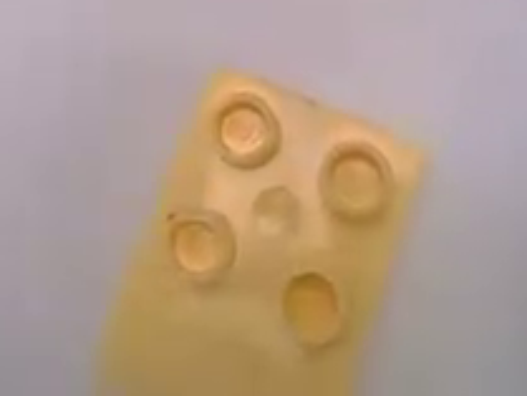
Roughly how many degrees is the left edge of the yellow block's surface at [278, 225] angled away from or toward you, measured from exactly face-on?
4° away from me.

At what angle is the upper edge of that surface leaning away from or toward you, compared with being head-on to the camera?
5° away from me.

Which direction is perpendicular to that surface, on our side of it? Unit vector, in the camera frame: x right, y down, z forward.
[-0.08, -0.11, -0.99]

